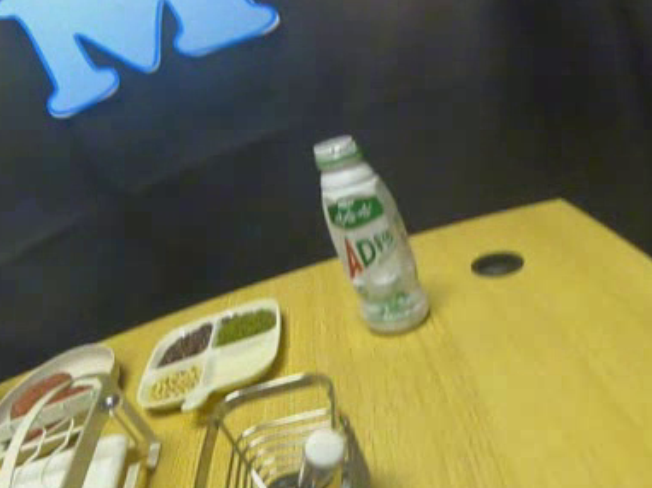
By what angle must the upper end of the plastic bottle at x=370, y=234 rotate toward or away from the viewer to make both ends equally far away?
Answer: turn it 15 degrees away from the viewer
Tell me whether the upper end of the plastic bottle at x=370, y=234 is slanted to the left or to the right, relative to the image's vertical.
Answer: left
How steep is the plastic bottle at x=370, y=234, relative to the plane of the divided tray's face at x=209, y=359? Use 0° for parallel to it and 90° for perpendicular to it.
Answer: 84 degrees
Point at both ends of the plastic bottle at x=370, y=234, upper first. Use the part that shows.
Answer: x=332, y=138 and x=403, y=331
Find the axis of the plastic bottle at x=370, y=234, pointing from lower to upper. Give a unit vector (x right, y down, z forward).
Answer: (-0.32, -0.92, -0.25)
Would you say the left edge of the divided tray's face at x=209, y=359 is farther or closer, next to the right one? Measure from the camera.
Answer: farther
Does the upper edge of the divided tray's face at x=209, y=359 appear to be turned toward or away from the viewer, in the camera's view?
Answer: away
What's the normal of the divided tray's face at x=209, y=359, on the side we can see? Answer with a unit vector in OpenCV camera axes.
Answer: (-0.33, -0.88, -0.34)
